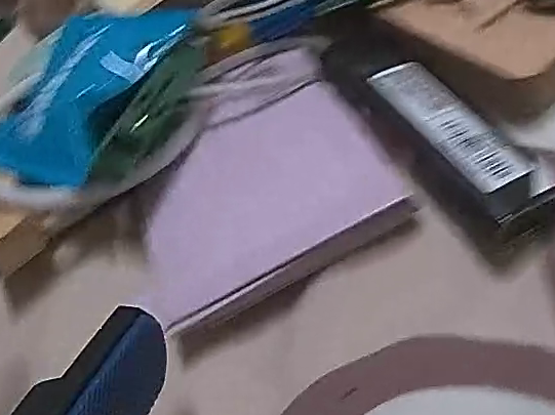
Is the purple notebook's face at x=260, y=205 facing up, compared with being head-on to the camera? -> yes
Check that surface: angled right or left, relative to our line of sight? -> left
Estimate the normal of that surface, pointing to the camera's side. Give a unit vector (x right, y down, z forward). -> [-0.36, -0.63, -0.69]
